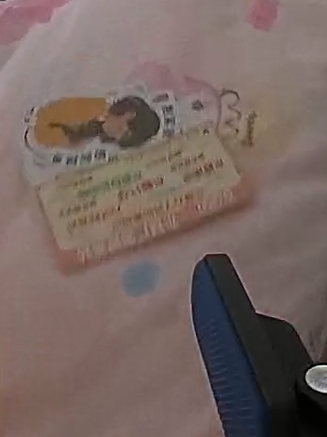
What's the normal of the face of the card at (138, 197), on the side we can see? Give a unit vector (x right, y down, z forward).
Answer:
(0.00, -0.43, -0.90)
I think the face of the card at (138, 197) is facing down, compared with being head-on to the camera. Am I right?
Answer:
no
